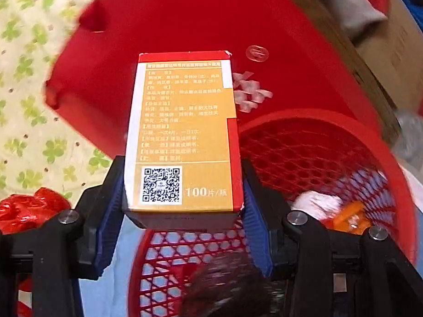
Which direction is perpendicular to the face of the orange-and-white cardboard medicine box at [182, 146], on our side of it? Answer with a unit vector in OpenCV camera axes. [0.01, -0.48, -0.88]
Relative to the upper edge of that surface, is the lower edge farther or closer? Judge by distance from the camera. closer
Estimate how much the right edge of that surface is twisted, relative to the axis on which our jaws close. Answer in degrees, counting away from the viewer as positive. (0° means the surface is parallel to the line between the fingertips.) -5
